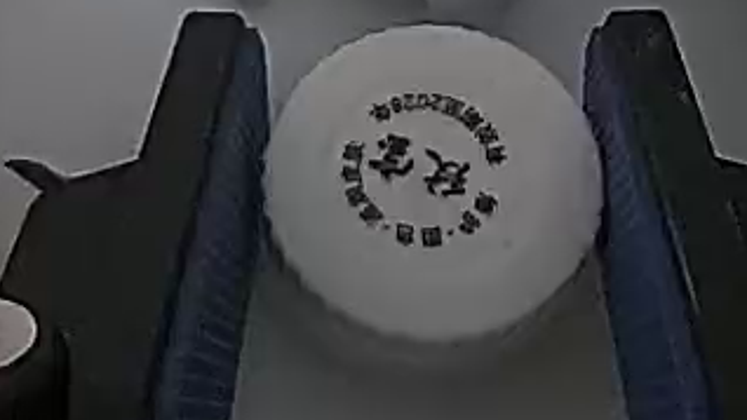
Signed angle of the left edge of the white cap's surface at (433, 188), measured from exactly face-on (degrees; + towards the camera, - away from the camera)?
7

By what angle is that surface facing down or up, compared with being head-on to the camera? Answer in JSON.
{"direction": "up", "degrees": 14}

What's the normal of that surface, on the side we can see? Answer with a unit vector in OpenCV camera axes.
x=0.08, y=-0.23, z=-0.97

